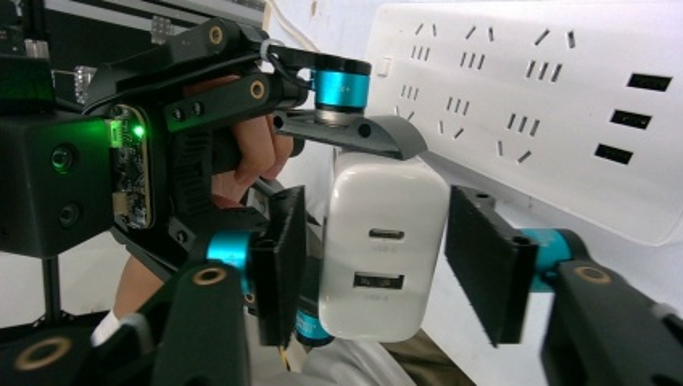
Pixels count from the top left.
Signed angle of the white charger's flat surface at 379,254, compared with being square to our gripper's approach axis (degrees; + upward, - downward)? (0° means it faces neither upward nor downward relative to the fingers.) -1
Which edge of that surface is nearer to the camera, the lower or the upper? Upper
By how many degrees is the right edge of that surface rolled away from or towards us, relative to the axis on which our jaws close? Towards by 6°
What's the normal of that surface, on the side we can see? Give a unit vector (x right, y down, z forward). x=-0.11, y=0.32, z=-0.94
